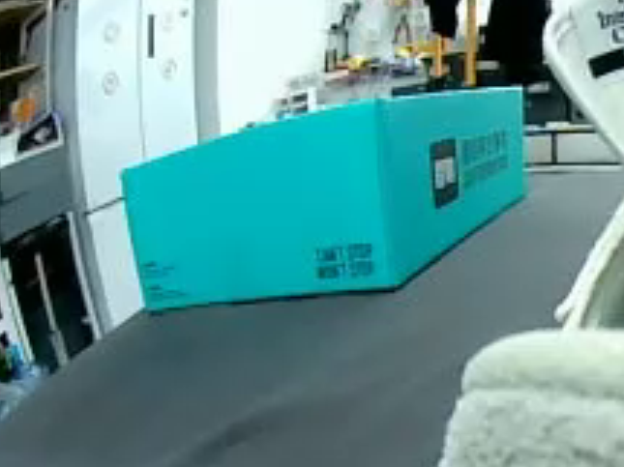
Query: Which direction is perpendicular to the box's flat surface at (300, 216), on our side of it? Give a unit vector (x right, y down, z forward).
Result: (-0.55, 0.25, -0.80)
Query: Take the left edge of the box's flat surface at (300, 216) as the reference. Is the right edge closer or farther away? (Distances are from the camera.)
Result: closer
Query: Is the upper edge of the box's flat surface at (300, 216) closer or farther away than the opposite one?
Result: closer
